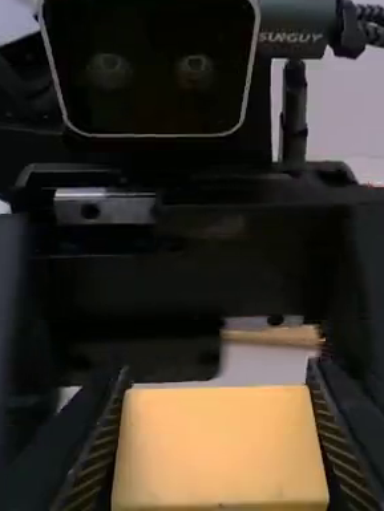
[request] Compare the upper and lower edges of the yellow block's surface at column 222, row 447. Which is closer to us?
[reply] the lower edge
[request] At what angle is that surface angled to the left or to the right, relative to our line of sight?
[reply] 2 degrees to the right
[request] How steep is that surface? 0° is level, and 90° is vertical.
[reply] 18 degrees
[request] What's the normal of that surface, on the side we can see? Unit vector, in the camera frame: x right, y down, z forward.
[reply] (-0.01, -0.58, -0.82)
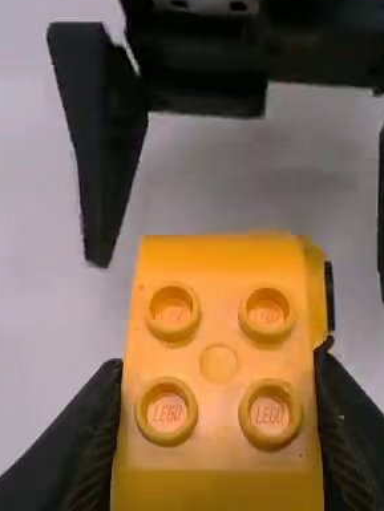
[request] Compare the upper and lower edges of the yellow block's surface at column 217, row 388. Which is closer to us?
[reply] the lower edge
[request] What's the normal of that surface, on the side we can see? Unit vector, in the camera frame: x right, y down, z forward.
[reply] (-0.05, -0.43, -0.90)
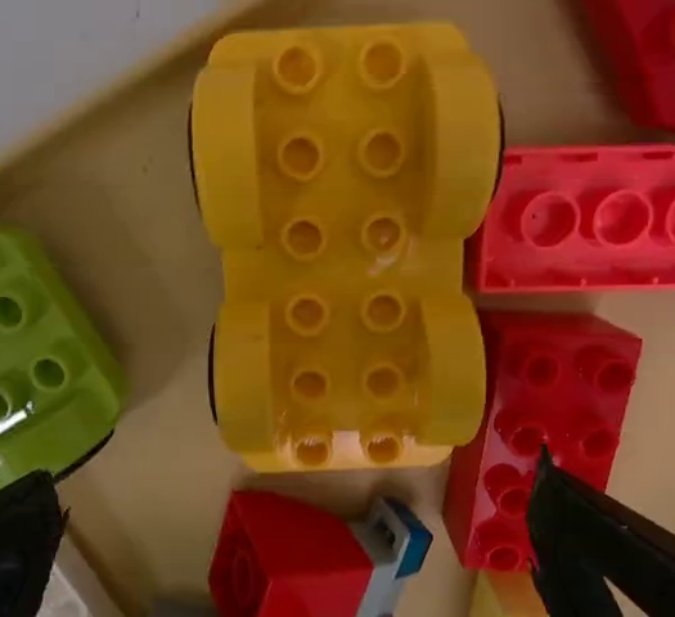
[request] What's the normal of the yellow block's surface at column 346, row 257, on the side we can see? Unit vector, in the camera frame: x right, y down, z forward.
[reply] (0.06, 0.21, -0.98)
